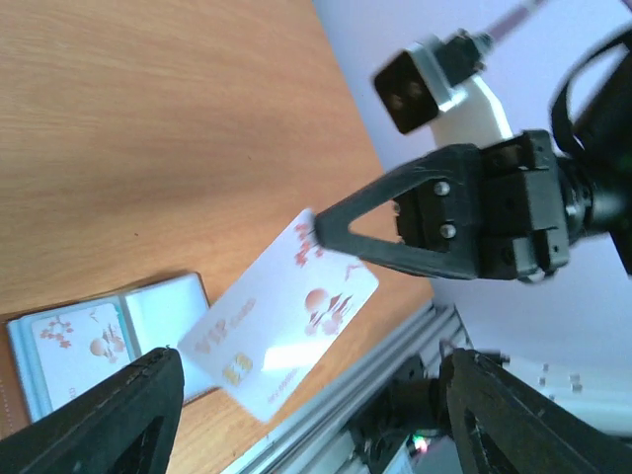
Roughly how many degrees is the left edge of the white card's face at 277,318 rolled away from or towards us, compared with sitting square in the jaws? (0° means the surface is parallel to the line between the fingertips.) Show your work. Normal (right, down, forward): x=0.30, y=-0.08, z=-0.95
Line between the fingertips: x=1.00, y=0.01, z=-0.01
Result: 18° towards.
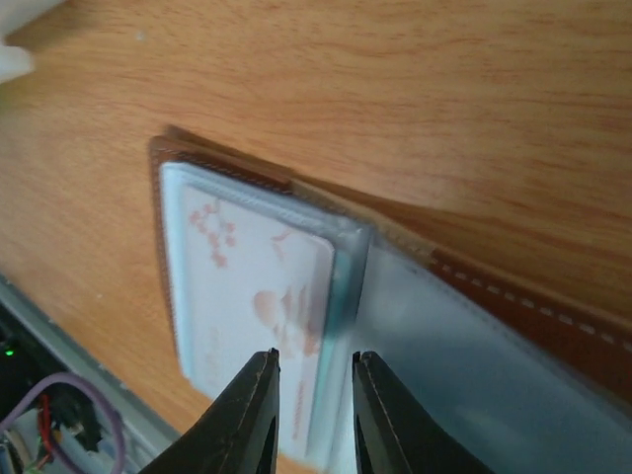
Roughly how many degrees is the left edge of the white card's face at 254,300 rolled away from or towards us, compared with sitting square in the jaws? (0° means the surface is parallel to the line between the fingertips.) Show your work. Normal (right, down, forward): x=-0.56, y=0.34, z=-0.76
Line between the fingertips: x=1.00, y=0.00, z=0.00
Result: 34° away.
